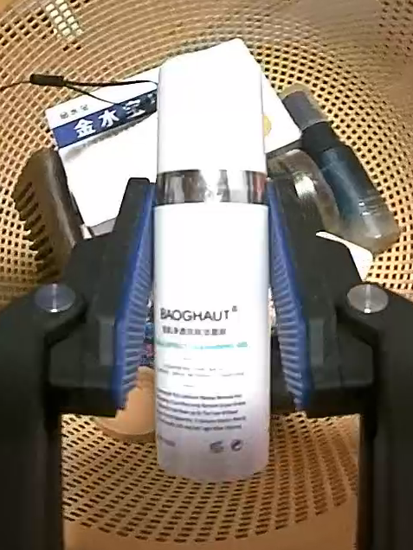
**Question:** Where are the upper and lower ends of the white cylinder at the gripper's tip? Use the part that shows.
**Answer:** (x=207, y=42) and (x=209, y=480)

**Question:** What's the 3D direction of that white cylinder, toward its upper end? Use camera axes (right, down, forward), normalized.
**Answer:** x=-0.01, y=-1.00, z=-0.07

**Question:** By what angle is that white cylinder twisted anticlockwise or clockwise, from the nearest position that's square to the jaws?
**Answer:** 0°

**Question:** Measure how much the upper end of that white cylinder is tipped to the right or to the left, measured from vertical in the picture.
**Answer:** 0°

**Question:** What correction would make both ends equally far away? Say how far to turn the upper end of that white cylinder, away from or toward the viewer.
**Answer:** Turn it away from the viewer by 3°

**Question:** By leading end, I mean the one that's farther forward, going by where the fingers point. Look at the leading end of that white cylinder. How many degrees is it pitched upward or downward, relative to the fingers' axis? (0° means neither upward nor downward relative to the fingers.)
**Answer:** Upward by 57°

